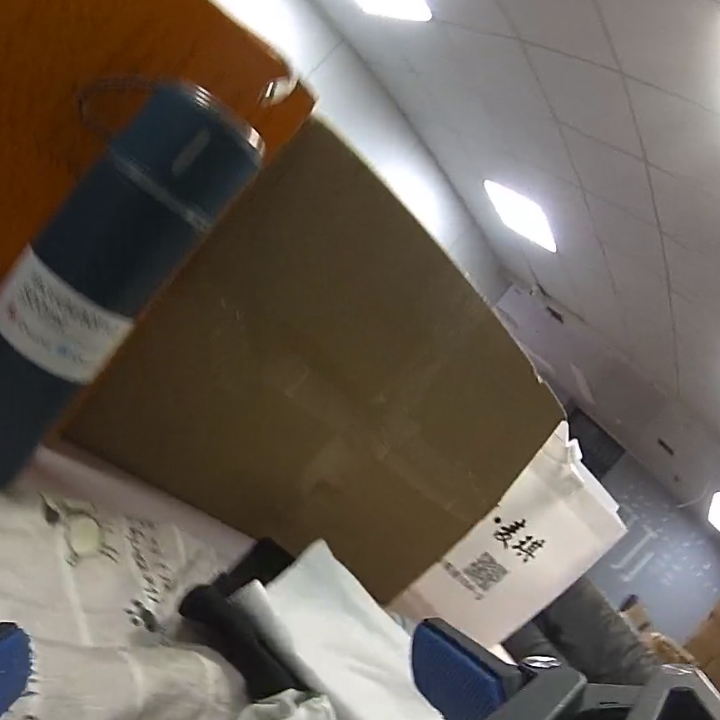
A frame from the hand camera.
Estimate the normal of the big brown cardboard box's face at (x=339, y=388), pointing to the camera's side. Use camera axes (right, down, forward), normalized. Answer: x=0.47, y=0.40, z=-0.79
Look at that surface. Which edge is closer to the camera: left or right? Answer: The left edge.
